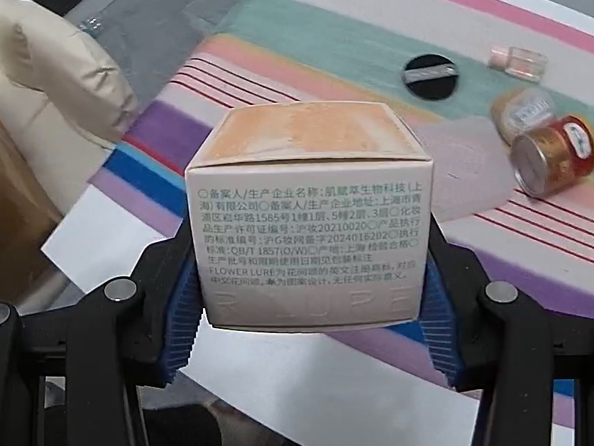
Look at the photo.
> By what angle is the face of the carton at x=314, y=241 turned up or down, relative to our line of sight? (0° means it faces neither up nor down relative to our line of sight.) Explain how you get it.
Normal (right, down, forward): [-0.01, 0.41, -0.91]
Result: down by 27°
